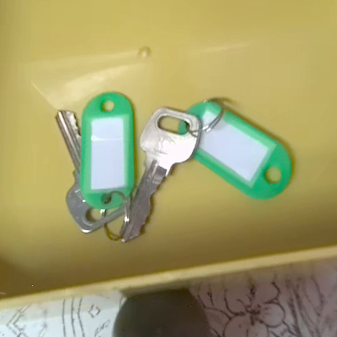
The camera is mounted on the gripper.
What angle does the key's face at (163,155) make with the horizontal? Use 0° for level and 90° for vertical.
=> 5°
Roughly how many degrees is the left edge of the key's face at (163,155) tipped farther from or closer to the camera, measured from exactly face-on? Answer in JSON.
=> {"direction": "farther", "degrees": 18}
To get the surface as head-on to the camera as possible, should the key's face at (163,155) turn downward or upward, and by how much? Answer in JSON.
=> {"turn": "down", "degrees": 20}
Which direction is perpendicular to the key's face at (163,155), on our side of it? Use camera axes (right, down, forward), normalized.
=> [-0.29, -0.30, -0.91]
